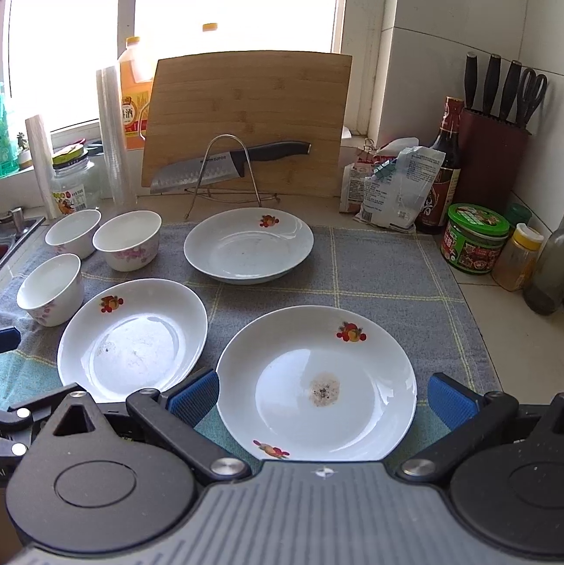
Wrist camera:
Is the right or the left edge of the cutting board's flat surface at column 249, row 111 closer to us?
right
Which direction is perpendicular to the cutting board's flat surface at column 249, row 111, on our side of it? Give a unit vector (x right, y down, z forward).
[-0.17, 0.31, -0.94]
